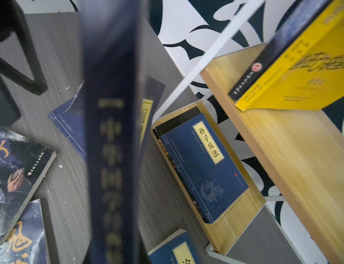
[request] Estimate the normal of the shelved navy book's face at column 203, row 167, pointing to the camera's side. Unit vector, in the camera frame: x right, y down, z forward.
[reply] x=0.50, y=-0.33, z=-0.80
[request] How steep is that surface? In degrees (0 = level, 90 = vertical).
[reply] 5°
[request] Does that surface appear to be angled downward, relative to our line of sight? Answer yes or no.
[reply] No
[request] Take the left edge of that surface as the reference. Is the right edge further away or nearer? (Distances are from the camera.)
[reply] Further away
